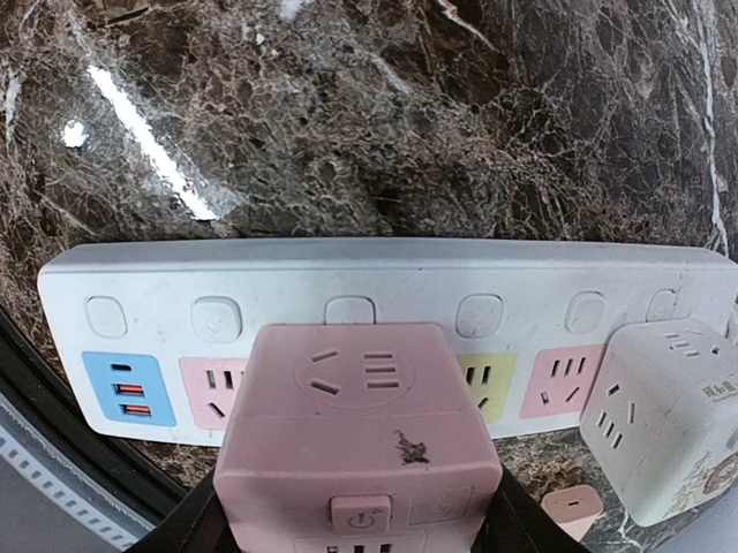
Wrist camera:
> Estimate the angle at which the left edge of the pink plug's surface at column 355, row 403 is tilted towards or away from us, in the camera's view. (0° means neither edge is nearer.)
0 degrees
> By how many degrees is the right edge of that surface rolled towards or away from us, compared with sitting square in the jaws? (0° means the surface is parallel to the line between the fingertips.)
Away from us by 1 degree
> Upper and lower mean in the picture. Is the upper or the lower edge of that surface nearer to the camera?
The lower edge
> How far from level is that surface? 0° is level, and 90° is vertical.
88 degrees
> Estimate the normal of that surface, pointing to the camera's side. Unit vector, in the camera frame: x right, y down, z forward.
[0.02, -0.92, -0.40]
